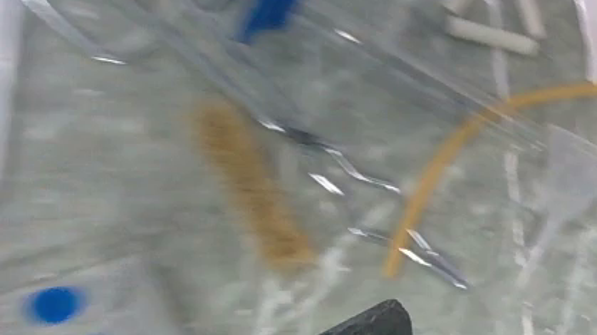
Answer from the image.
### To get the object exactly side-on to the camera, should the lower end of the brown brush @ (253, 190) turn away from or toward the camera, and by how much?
Turn it 2° away from the camera

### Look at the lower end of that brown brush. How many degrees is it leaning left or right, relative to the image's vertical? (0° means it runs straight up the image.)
27° right

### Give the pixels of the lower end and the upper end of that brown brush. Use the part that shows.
(294, 271) and (208, 102)

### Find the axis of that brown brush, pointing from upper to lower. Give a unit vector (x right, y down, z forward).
x=0.39, y=0.92, z=-0.04

